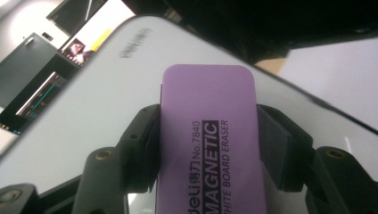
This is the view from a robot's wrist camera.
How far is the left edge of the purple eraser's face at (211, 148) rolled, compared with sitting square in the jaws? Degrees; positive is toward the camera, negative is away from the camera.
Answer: 0
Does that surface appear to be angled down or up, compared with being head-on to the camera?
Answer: up
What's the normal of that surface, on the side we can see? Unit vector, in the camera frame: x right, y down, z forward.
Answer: (-0.01, -0.34, -0.94)
